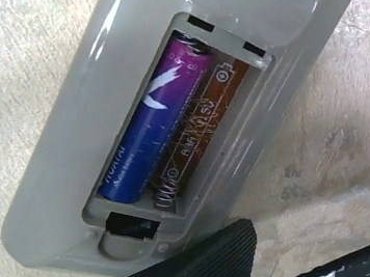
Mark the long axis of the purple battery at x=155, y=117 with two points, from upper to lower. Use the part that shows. x=194, y=39 and x=115, y=200
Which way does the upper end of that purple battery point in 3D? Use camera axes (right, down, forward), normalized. [0.40, -0.83, -0.38]
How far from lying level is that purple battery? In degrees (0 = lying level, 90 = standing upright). 1 degree.
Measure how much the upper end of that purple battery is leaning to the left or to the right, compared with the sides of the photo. 26 degrees to the right.
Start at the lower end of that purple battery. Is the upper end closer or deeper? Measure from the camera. Closer.
